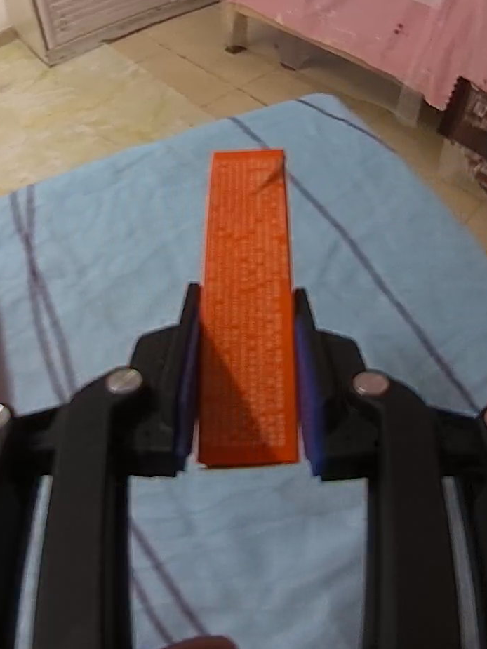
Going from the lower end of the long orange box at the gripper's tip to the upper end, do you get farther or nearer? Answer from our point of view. Farther
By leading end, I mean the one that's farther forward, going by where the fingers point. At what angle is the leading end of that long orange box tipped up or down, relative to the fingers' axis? Up by 40°
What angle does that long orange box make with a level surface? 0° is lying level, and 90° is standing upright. 9°
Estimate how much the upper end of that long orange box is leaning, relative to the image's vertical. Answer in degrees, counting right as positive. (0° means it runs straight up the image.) -1
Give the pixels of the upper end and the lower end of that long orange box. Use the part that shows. (244,149) and (248,467)
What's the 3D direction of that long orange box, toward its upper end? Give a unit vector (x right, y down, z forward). x=-0.01, y=-0.95, z=0.31
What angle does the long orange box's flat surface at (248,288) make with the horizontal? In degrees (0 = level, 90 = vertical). 8°
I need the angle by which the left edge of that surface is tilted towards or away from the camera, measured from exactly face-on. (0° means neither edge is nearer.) Towards by 1°
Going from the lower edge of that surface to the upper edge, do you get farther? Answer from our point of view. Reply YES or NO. YES
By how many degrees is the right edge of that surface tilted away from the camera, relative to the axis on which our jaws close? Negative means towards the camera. 0
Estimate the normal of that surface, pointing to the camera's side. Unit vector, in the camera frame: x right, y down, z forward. x=0.01, y=-0.31, z=-0.95
